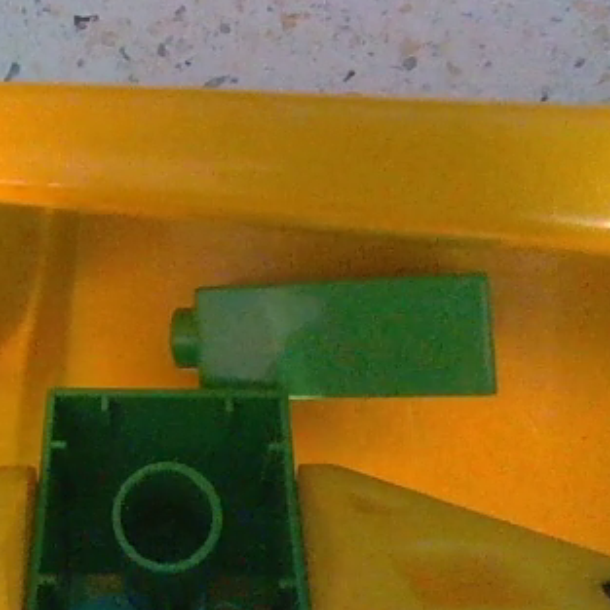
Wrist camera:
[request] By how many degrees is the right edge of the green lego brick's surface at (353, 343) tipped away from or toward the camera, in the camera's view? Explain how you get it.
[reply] Normal (right, down, forward): (-0.06, 0.08, -0.99)
Result: 0°
